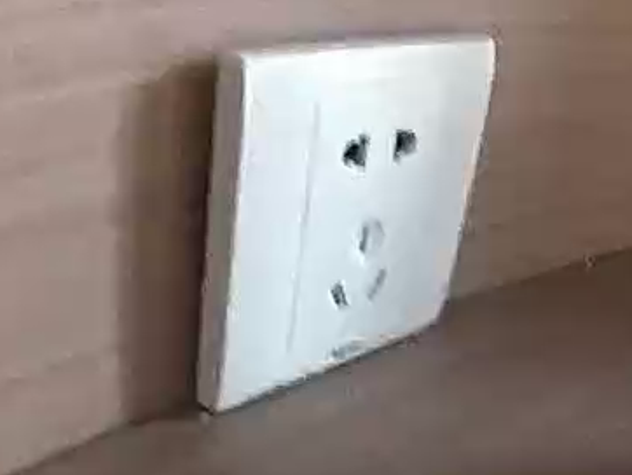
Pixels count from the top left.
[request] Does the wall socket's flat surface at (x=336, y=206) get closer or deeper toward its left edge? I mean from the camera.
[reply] Closer
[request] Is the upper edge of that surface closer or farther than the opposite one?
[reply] Closer
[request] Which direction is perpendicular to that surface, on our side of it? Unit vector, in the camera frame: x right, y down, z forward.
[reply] (0.72, 0.32, -0.61)
